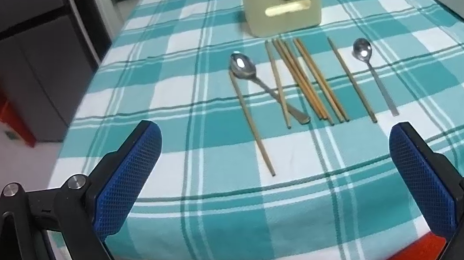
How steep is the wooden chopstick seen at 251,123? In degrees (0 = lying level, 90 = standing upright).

1 degree.

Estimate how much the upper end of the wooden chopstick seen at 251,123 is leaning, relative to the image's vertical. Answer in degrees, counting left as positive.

23

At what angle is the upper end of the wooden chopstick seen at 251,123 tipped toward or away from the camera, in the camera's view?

45 degrees away.

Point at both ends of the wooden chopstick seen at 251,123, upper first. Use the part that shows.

229,70 and 274,176

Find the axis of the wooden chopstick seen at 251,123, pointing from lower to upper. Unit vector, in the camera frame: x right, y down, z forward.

(-0.22, -0.70, 0.68)

